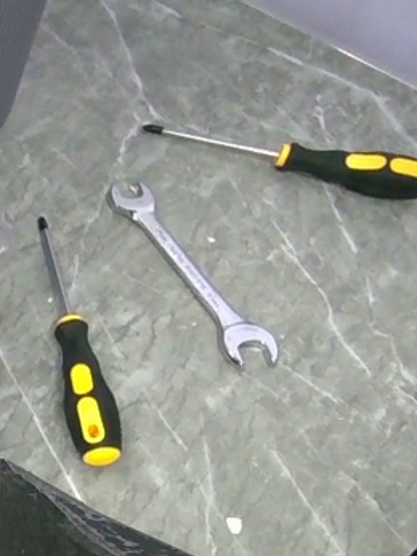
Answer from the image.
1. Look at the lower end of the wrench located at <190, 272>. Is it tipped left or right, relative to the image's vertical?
Right
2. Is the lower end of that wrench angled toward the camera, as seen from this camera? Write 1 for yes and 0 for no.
1
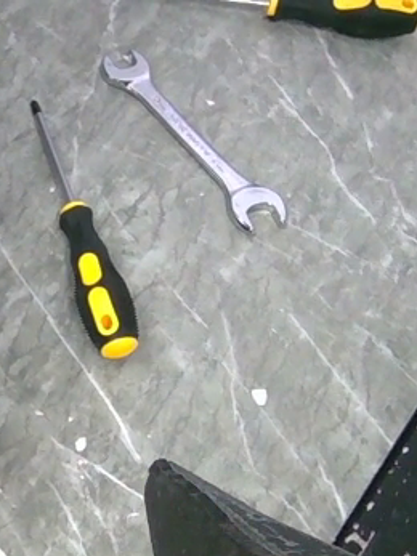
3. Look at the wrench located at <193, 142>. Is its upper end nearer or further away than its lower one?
Further away
